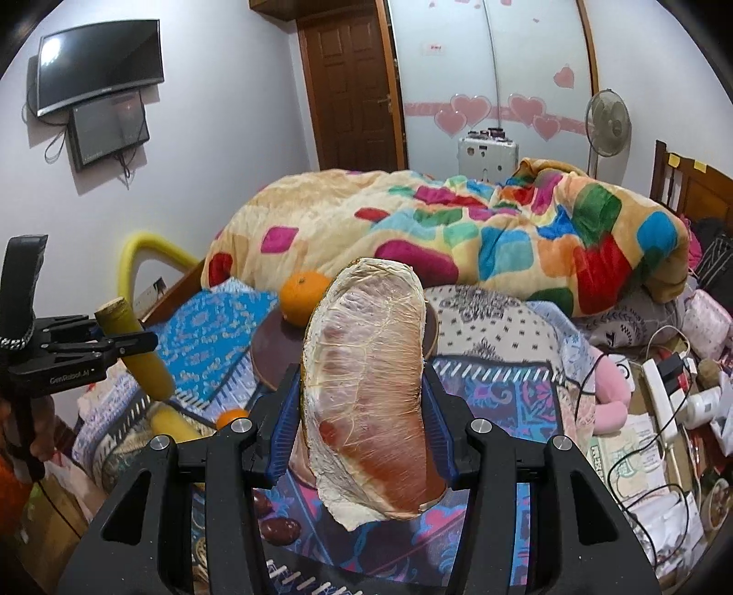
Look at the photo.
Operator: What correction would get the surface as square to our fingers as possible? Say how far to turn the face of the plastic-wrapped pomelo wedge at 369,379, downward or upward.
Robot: turn it 37 deg downward
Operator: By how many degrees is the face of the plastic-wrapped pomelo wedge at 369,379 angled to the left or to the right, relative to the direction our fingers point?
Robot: 2 deg to the right
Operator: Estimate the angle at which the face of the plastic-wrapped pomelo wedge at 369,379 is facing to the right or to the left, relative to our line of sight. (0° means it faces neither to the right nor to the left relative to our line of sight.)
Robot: 4 deg to the right
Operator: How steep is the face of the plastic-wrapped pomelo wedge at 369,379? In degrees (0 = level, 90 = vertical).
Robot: 35 deg
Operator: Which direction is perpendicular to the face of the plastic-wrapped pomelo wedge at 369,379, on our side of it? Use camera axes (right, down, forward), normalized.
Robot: (0.05, -0.40, -0.91)
